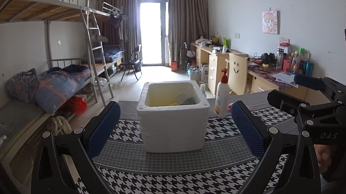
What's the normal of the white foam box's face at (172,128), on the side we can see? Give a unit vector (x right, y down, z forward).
(0.07, 0.48, -0.87)

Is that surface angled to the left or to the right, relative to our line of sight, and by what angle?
To the right by 6 degrees.

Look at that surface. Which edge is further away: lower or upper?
The lower edge.

